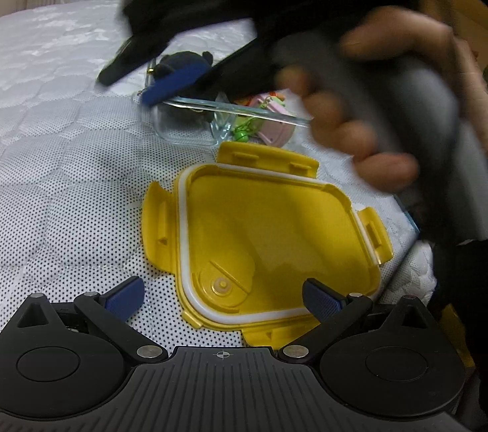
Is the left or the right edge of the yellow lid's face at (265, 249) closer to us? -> left
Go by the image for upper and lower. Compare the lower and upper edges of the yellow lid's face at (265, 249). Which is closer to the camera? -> lower
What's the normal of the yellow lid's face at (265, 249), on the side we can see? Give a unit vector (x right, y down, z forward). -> [0.36, -0.58, -0.73]
